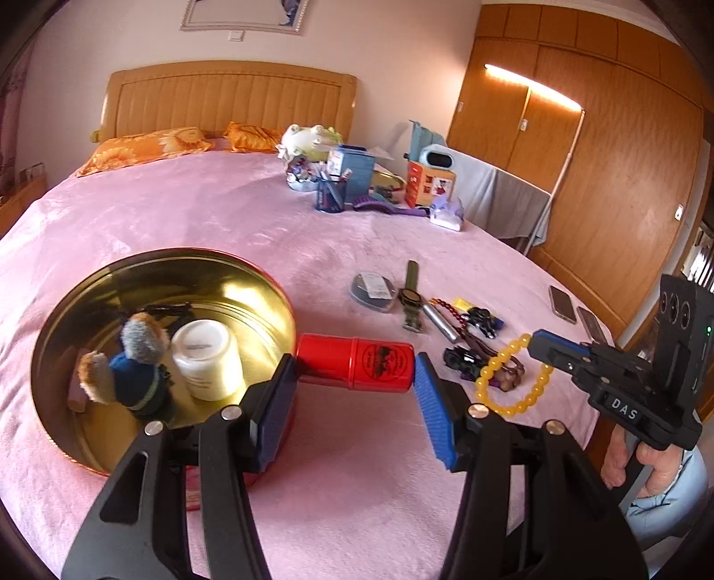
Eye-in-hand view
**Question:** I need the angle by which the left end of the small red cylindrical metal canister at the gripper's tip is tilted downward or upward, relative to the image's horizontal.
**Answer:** 6° up.

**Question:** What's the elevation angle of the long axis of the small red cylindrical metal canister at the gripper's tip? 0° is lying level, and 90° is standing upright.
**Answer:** 12°.

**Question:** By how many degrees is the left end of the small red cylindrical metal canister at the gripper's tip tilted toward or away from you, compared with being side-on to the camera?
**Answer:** 4° away.

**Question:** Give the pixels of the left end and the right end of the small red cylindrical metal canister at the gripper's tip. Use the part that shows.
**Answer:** x=295, y=357 and x=414, y=370

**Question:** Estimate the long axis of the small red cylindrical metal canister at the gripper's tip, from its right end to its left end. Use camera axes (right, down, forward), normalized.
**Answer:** (-0.99, -0.08, 0.09)

